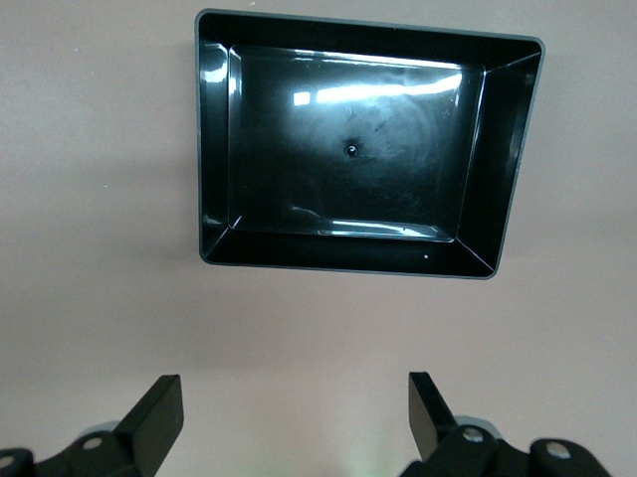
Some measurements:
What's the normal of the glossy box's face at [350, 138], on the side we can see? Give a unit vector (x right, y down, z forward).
x=0.02, y=0.29, z=-0.96
